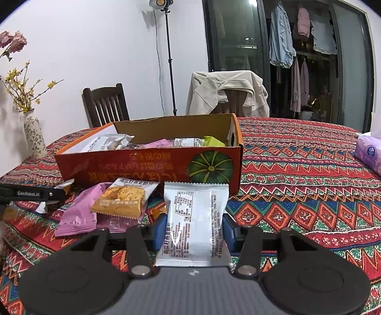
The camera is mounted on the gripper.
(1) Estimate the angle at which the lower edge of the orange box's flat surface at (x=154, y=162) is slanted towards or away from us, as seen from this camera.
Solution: Away by 30°
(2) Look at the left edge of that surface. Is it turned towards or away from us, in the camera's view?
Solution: Away
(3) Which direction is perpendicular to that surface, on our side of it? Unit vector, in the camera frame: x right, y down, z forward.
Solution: x=-0.16, y=0.45, z=-0.88
